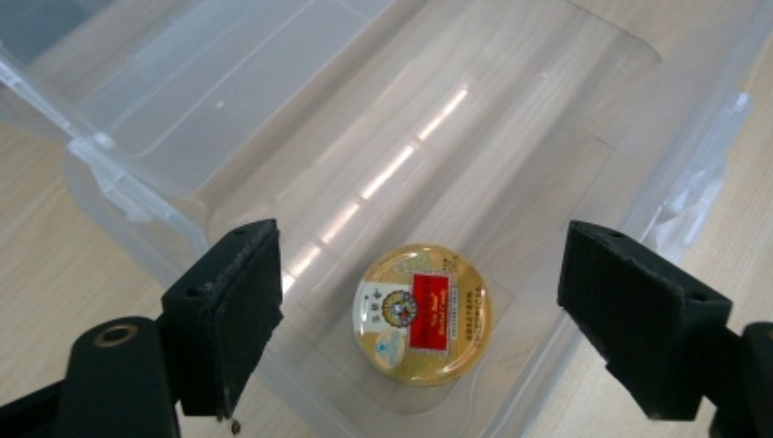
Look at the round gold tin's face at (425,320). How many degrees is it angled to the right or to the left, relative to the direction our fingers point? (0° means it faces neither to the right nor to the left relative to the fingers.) 0 degrees
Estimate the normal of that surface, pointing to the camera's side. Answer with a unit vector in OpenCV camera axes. [0.00, -0.31, -0.95]
